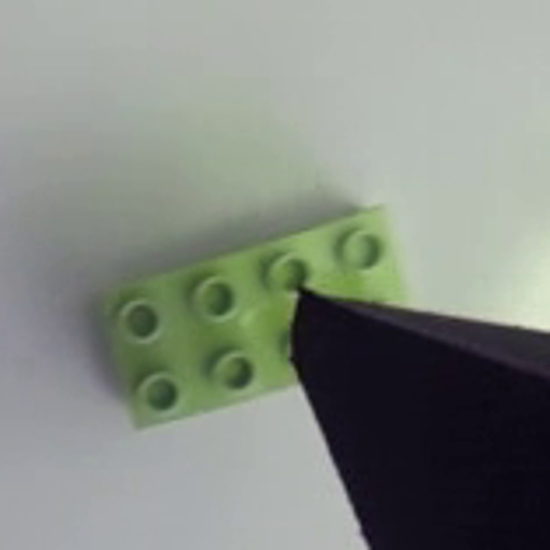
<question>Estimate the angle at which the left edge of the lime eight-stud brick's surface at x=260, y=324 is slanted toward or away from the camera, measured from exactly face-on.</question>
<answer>toward the camera by 6°</answer>
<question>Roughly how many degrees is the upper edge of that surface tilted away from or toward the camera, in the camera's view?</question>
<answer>toward the camera by 4°</answer>
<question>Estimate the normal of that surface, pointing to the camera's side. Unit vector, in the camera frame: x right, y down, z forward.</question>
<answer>[0.13, 0.00, -0.99]</answer>
